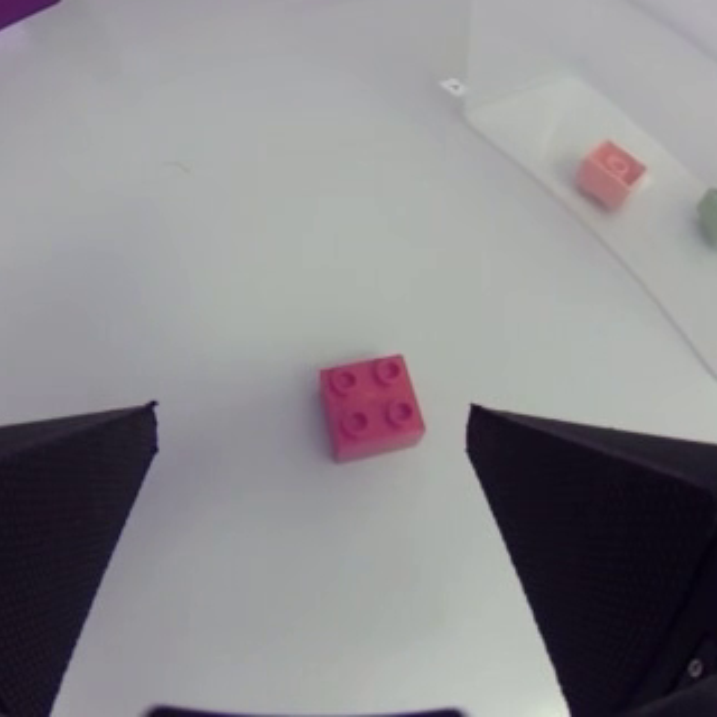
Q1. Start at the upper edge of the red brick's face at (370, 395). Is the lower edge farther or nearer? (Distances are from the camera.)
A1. nearer

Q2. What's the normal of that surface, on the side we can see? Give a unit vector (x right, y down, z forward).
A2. [0.03, -0.39, -0.92]

